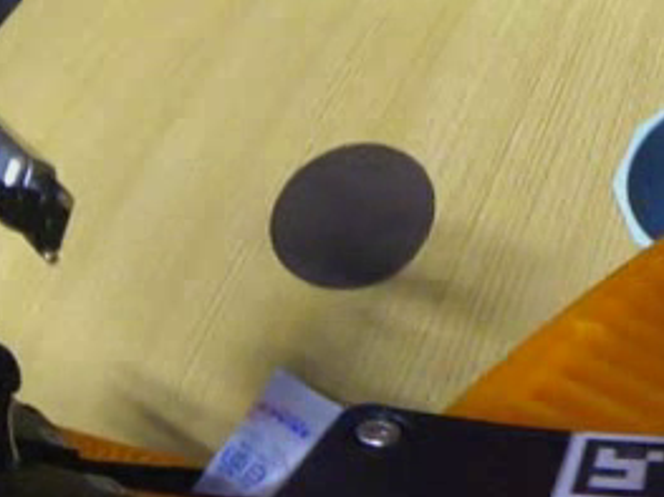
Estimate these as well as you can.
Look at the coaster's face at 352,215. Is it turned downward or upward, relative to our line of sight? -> Up.
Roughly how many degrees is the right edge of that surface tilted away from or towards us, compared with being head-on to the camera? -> Towards by 32°.
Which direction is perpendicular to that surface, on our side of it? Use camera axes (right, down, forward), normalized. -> [-0.50, -0.40, -0.77]
